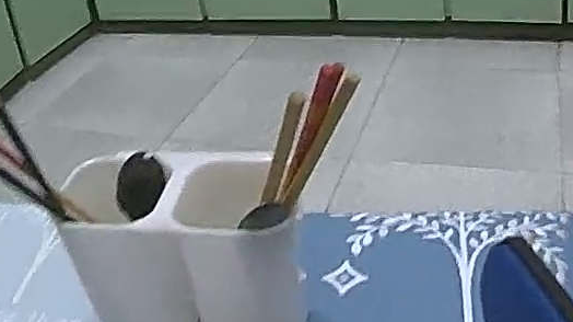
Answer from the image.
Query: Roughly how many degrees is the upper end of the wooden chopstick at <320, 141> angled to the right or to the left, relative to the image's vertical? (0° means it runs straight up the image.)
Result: 28° right
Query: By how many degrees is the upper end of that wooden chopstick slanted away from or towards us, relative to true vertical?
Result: 12° towards
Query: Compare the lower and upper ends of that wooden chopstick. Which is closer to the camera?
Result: upper
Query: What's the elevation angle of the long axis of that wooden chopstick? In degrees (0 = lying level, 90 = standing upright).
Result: 62°
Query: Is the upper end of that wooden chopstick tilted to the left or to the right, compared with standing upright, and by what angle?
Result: 26° right
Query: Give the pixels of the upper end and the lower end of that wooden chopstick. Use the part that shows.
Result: <354, 75> and <284, 206>
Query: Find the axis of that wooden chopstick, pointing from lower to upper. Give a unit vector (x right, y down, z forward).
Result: [0.34, -0.67, -0.66]
